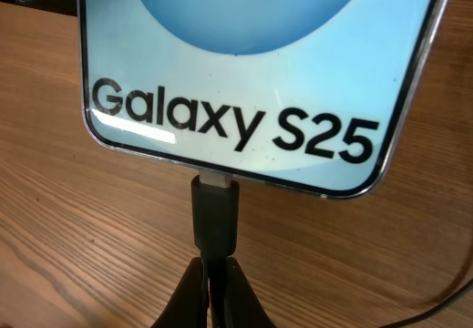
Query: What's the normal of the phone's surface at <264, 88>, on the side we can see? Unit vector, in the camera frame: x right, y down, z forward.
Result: (-0.17, 0.28, -0.94)
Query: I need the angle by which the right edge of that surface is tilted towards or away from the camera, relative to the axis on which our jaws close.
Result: 13 degrees towards the camera
